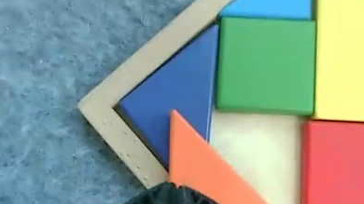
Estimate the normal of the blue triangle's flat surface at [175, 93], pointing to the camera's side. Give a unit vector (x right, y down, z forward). (-0.05, -0.16, -0.99)
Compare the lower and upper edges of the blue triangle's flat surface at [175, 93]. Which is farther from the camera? the upper edge
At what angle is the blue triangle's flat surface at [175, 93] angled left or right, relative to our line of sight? left by 4 degrees
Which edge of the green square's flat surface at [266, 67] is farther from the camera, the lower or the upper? the upper edge
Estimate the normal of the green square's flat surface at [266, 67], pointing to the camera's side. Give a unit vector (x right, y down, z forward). (-0.05, -0.17, -0.98)
